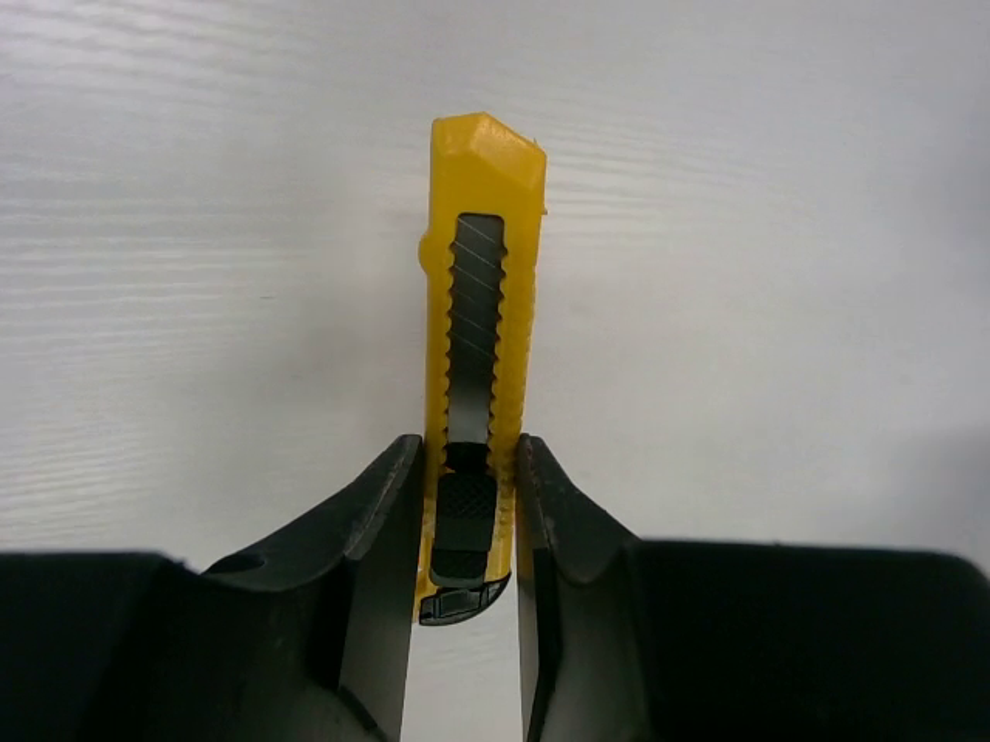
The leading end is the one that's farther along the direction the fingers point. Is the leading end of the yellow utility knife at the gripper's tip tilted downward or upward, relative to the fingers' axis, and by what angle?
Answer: up by 63 degrees
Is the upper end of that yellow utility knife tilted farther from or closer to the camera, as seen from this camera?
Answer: closer
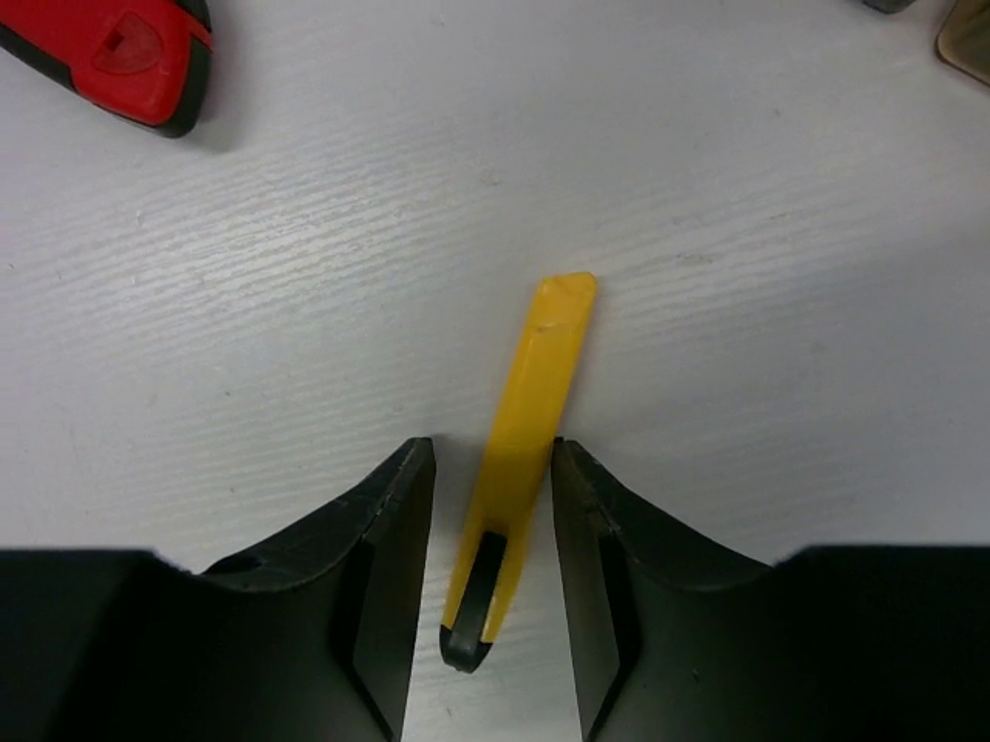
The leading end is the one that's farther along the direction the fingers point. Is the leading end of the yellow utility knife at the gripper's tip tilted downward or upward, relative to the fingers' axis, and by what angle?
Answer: up by 45 degrees
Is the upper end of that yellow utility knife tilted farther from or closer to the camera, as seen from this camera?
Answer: closer
